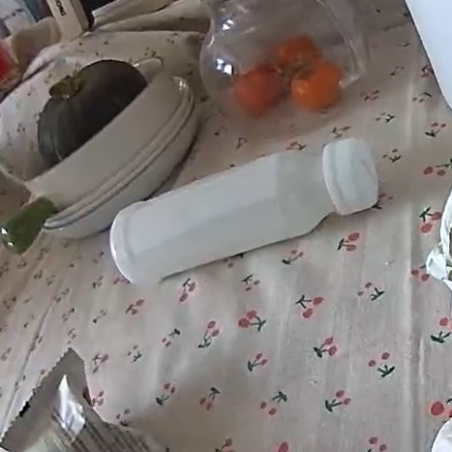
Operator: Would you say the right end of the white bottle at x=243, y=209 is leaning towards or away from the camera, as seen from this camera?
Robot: Towards
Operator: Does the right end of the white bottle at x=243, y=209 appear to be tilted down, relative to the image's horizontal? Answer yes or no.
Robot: No
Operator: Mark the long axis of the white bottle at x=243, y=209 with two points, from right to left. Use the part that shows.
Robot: x=376, y=168 and x=114, y=259
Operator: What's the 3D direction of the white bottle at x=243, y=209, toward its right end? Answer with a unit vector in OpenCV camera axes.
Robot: x=0.83, y=-0.26, z=-0.50
